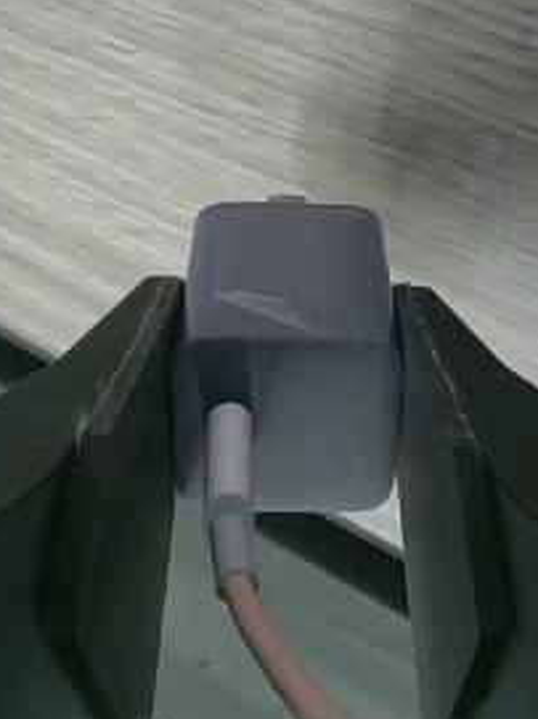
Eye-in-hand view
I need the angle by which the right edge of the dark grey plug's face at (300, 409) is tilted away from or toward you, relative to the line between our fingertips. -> Away from me by 2 degrees
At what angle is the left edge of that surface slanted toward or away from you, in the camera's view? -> Toward me by 2 degrees
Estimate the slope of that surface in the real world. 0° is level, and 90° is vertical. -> 32 degrees
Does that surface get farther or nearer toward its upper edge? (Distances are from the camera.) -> Nearer
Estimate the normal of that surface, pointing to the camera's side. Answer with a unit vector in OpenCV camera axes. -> (0.00, 0.56, -0.83)
